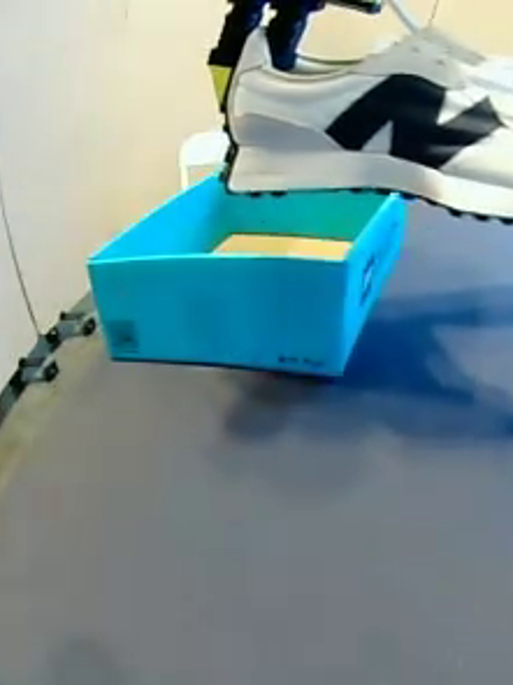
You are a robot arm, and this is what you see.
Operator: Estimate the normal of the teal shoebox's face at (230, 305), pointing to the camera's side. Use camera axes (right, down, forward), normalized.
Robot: (-0.34, 0.57, -0.75)
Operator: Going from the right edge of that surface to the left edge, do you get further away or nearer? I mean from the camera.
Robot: further away
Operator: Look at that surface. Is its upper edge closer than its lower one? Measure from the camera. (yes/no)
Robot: yes
